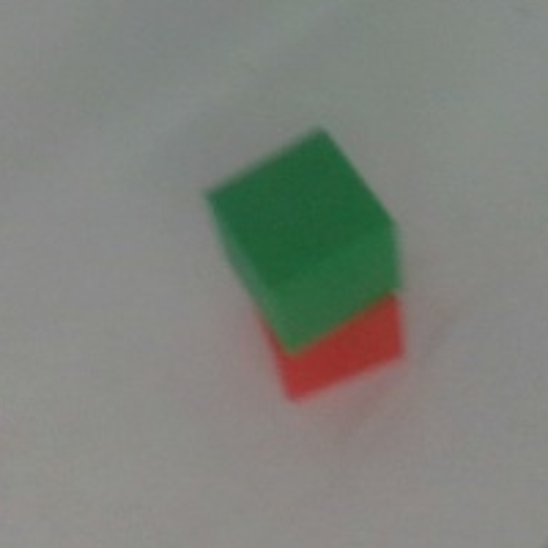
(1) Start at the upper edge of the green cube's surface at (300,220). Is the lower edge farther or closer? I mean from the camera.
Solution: Closer
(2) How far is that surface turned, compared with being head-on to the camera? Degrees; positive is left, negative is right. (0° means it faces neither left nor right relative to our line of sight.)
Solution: 9
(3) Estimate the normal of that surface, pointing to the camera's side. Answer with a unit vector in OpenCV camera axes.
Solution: (-0.15, -0.47, -0.87)
